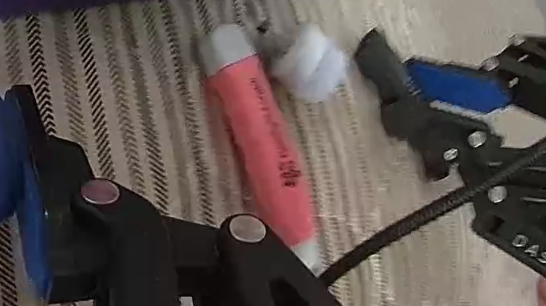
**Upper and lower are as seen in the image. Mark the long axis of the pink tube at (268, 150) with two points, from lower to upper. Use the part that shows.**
(309, 273) and (215, 29)

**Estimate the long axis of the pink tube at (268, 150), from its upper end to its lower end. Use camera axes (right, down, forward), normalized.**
[0.41, 0.91, 0.10]

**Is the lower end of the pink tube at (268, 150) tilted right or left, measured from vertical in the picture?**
Right.

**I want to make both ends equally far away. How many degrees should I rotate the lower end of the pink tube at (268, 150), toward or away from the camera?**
Turn it 5° toward the camera.

